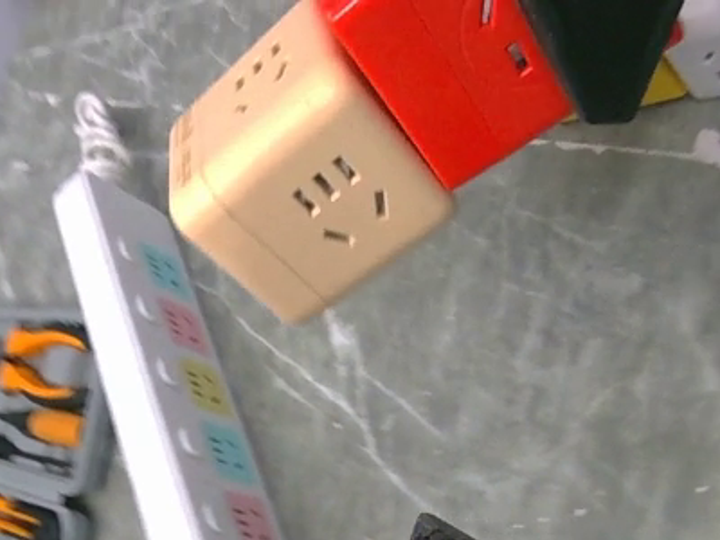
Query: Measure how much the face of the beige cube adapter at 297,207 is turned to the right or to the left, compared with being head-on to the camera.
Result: Right by 4°.
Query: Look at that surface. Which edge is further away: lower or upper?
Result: Lower.
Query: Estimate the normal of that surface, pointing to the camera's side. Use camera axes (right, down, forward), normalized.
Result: (0.13, 0.54, -0.84)
